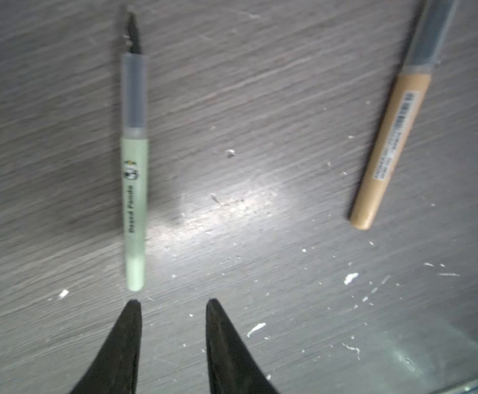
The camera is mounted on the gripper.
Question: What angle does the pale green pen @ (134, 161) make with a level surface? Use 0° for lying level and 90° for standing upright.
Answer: 1 degree

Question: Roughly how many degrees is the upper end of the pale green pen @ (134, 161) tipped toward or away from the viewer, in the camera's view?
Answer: 17 degrees toward the viewer

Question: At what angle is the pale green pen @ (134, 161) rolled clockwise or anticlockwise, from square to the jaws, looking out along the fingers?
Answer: 3 degrees clockwise

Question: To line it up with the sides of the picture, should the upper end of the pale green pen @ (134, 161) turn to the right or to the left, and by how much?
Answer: 0 degrees

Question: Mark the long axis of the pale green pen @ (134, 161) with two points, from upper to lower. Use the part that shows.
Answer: (133, 12) and (134, 291)

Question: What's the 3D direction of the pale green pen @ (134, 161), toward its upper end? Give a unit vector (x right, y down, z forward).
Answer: (0.15, -0.93, -0.33)

